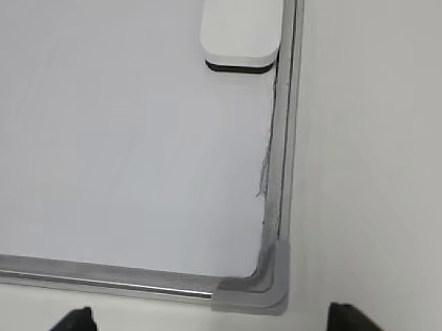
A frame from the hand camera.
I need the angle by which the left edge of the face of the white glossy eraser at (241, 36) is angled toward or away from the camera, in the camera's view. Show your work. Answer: Normal (right, down, forward): (-0.04, -0.63, -0.77)
Result: 2 degrees away
